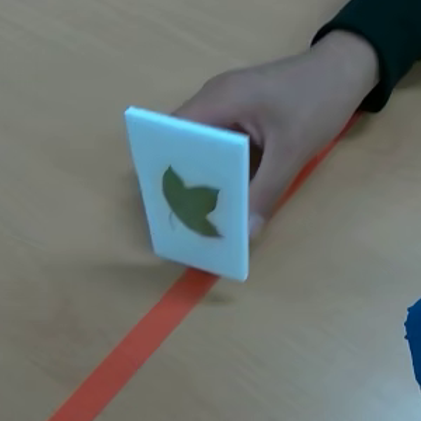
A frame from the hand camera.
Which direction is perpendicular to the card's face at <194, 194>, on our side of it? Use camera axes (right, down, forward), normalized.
[-0.42, 0.60, -0.68]
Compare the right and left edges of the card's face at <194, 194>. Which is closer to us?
Right
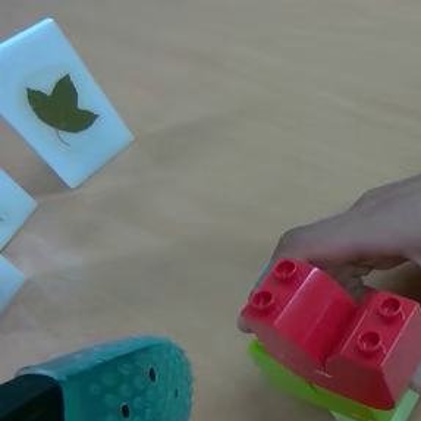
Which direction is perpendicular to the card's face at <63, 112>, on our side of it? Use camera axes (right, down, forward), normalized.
[0.68, 0.33, -0.66]
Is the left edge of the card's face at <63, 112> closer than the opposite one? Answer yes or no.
Yes
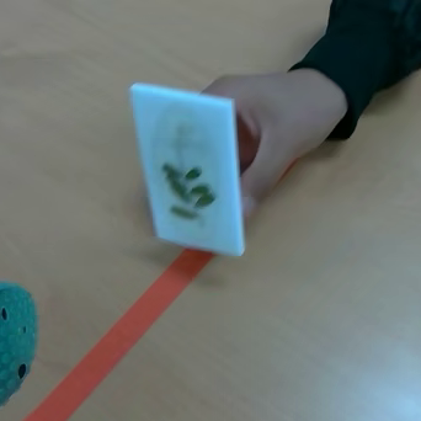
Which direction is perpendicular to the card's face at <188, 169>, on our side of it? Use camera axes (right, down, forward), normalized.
[-0.39, 0.49, -0.78]
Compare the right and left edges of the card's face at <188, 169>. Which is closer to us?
Right
